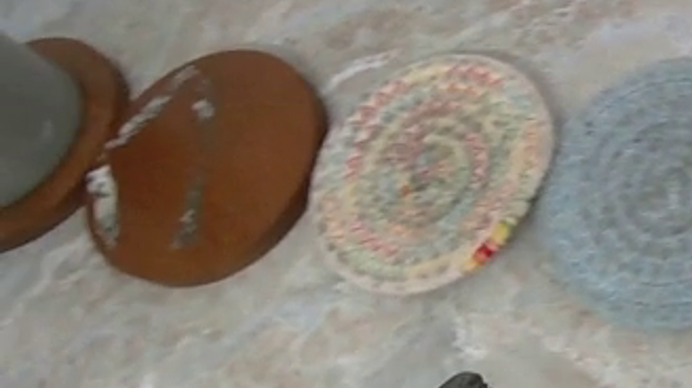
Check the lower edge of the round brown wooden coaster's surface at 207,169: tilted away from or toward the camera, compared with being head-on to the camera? toward
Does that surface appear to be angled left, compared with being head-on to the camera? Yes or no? yes
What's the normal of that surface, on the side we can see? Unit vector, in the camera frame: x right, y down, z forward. (-0.50, -0.37, -0.78)
